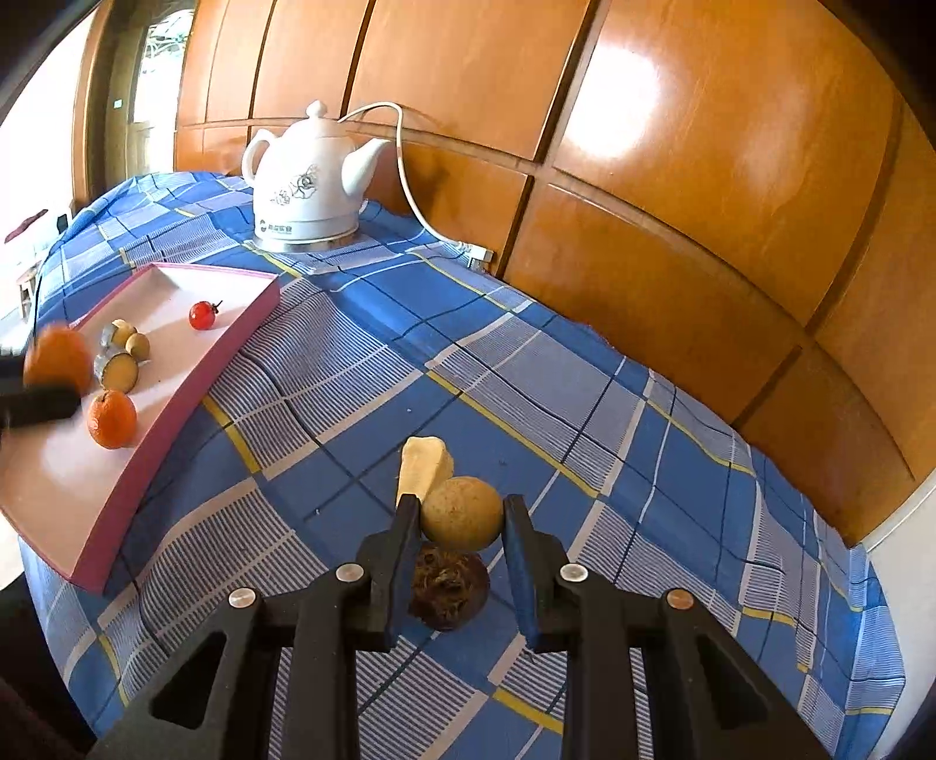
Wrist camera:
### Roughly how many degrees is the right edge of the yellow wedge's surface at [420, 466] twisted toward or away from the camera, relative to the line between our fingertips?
Toward by 33 degrees

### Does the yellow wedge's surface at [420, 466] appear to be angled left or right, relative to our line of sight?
Left

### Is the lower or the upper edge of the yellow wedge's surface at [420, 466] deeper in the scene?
Upper

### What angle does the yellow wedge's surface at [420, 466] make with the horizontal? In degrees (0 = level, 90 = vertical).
47 degrees

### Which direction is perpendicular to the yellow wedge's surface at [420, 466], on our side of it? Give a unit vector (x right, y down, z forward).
[-0.53, -0.61, -0.59]

